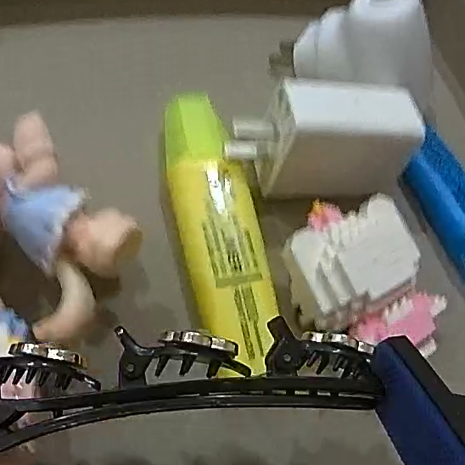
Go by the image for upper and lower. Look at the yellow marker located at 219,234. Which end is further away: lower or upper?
the upper end
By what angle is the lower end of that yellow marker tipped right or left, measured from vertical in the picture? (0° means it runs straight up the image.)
14 degrees right
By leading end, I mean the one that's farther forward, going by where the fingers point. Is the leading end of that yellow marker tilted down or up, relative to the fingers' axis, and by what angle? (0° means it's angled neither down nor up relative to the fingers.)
47 degrees up
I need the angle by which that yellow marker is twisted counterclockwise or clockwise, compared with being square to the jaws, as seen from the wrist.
14 degrees counterclockwise
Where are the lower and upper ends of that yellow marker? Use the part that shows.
253,375 and 182,94
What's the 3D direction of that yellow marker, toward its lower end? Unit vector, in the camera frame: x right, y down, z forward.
(0.24, 0.90, -0.37)
